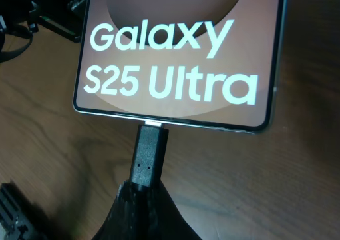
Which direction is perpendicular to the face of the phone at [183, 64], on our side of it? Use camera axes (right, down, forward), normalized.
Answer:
[-0.20, -0.07, -0.98]
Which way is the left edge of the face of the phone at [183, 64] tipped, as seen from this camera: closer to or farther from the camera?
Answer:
farther
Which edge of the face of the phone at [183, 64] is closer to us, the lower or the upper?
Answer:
lower
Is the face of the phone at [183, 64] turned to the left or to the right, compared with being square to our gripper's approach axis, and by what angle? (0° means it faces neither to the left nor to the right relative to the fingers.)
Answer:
23 degrees left
